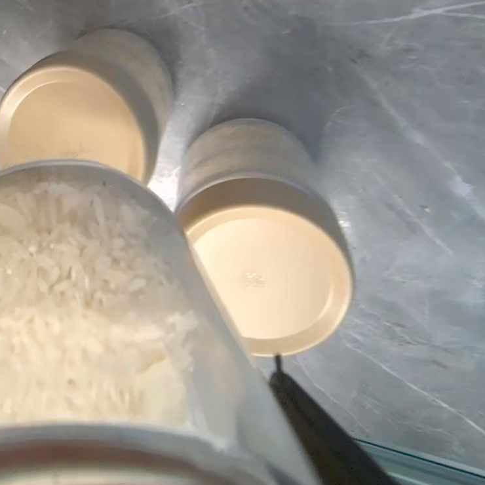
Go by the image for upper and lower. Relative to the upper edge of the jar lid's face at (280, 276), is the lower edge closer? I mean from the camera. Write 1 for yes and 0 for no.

0

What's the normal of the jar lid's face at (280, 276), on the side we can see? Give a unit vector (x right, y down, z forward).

(0.02, 0.53, -0.85)

